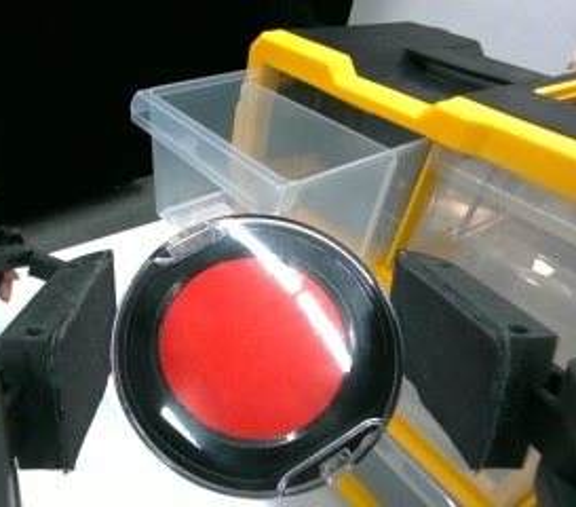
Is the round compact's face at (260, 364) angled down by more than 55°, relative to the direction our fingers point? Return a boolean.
False
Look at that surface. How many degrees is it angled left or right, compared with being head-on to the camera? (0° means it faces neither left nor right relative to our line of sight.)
0°.
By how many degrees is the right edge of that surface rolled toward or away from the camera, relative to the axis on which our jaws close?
6° toward the camera.
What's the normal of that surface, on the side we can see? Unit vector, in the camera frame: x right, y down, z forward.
x=0.05, y=-0.34, z=-0.94
